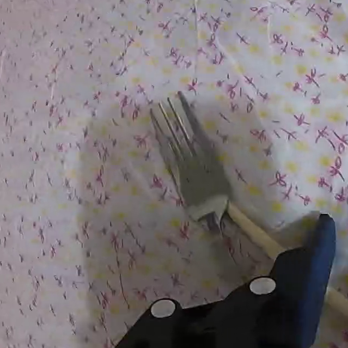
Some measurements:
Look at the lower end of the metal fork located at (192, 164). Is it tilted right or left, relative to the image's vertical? right
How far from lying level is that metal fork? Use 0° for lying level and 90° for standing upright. 1 deg
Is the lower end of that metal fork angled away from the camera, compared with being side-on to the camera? no
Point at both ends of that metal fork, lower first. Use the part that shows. (223, 228) and (166, 97)
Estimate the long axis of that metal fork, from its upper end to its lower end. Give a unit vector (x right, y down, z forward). [0.36, 0.84, -0.40]
